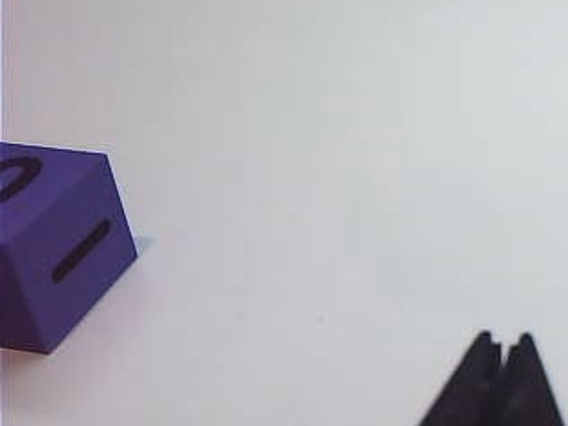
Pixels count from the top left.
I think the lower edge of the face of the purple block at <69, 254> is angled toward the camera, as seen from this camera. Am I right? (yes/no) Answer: no
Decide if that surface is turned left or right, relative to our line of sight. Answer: right
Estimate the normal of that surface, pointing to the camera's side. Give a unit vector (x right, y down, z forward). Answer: x=0.89, y=0.15, z=-0.43
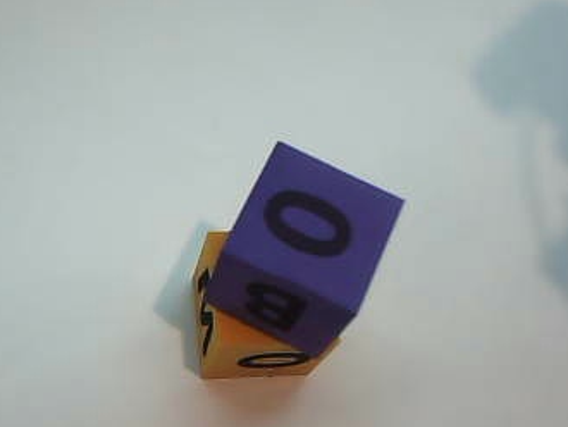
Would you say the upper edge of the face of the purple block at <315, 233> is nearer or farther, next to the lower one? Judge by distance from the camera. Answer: farther
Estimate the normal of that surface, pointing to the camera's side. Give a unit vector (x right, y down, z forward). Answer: x=0.23, y=-0.45, z=-0.86
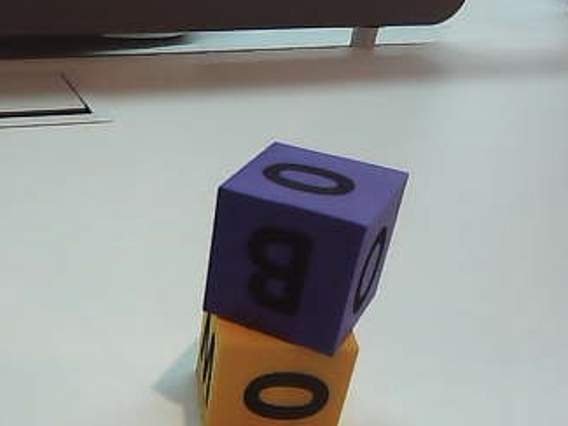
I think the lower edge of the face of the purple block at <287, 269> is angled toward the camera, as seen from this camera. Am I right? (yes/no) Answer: no
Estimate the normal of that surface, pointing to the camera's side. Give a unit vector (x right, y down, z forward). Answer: x=-0.33, y=0.34, z=-0.88
